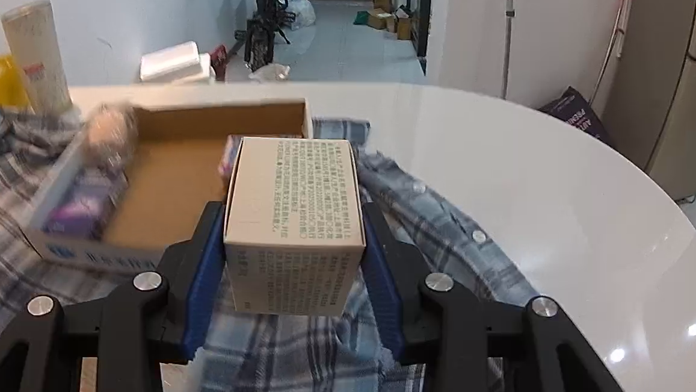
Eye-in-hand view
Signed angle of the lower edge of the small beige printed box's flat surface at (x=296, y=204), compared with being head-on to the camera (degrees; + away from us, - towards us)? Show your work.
Normal (right, down, forward): x=0.13, y=-0.66, z=-0.74
Result: -40

